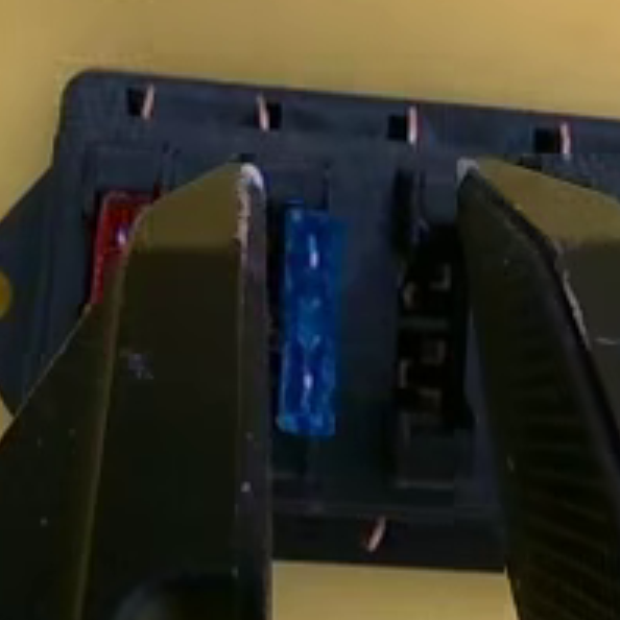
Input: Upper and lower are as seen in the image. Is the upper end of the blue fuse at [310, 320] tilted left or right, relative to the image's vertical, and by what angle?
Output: Right by 1 degree.
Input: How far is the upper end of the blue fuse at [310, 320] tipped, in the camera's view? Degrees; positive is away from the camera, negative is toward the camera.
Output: 5
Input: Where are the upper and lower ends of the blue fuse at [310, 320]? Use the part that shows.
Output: [312, 208] and [307, 436]
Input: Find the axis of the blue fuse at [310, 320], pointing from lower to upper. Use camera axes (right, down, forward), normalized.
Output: x=0.02, y=-1.00, z=0.10
